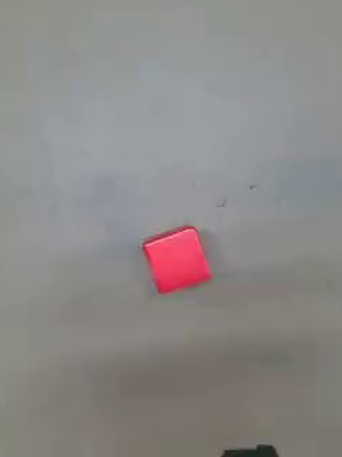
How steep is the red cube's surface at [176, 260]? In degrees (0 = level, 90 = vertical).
3°
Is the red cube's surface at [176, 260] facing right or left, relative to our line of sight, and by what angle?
5° right
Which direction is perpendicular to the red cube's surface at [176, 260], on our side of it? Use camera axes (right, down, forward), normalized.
(0.09, 0.05, -1.00)
